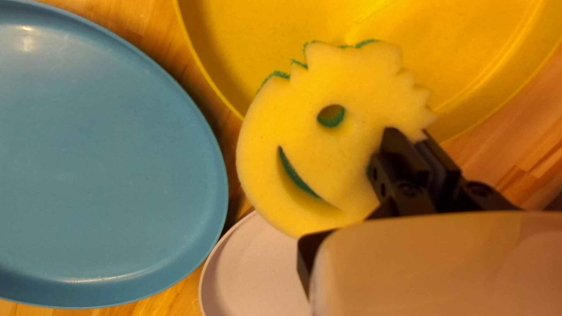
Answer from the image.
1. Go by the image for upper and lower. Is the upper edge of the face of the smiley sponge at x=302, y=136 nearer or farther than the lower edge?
nearer
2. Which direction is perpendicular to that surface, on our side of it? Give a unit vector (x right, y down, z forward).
(0.05, 0.37, -0.93)
